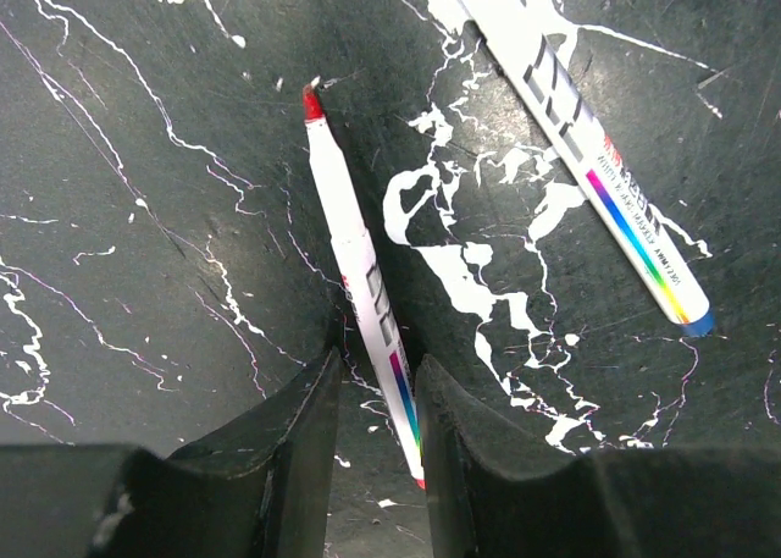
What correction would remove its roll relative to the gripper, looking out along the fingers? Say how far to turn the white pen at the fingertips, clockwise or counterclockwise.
turn it 15 deg CW
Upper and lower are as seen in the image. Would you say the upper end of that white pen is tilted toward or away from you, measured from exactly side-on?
toward
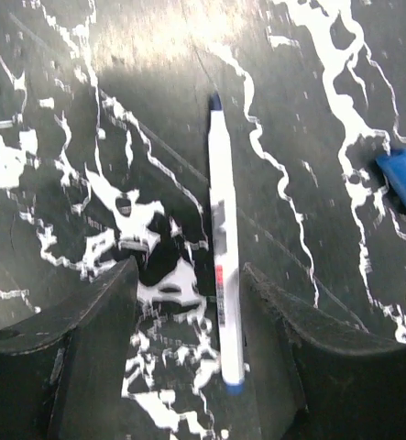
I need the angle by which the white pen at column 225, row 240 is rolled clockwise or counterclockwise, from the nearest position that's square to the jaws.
6 deg CCW
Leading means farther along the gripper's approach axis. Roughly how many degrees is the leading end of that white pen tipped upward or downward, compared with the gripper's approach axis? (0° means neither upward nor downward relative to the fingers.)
58 deg up
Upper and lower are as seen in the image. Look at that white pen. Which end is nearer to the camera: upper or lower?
upper
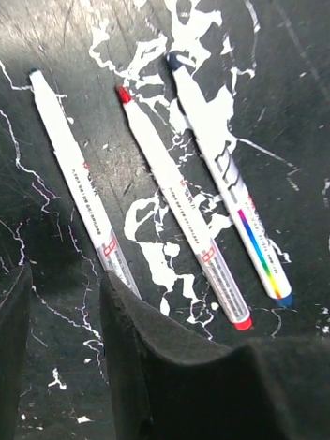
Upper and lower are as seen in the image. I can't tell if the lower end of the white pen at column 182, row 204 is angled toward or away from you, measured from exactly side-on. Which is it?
away
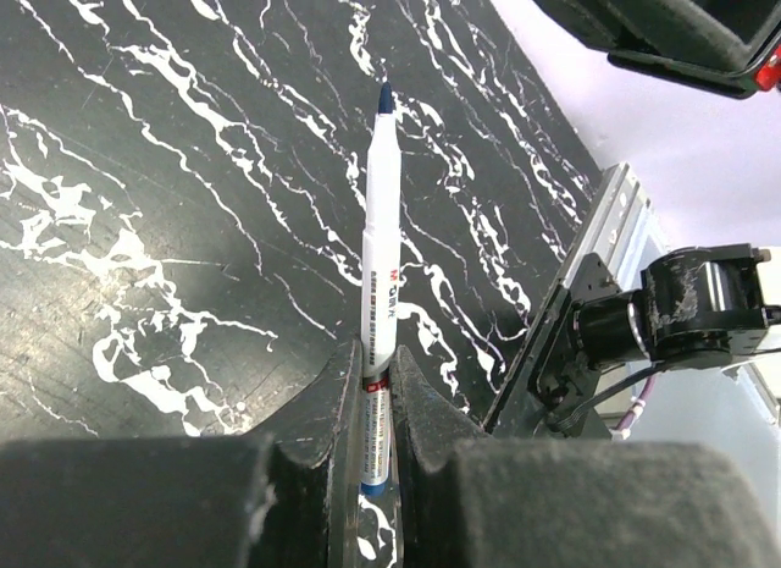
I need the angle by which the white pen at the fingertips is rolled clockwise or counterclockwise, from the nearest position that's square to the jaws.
2 deg CW
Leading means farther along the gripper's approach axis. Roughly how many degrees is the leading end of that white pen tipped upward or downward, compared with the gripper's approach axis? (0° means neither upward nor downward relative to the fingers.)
66 deg up
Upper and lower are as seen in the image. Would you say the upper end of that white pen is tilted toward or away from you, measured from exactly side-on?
toward
